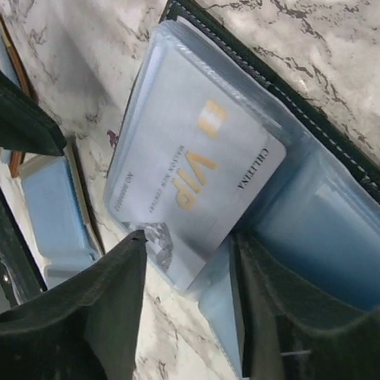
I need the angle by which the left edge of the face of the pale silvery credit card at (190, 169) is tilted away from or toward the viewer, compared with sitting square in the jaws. away by 41 degrees
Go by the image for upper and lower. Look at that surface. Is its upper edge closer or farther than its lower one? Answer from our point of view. closer
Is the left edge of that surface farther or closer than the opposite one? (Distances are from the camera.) farther
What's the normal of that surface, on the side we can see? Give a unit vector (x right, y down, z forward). x=-0.68, y=0.28, z=-0.67
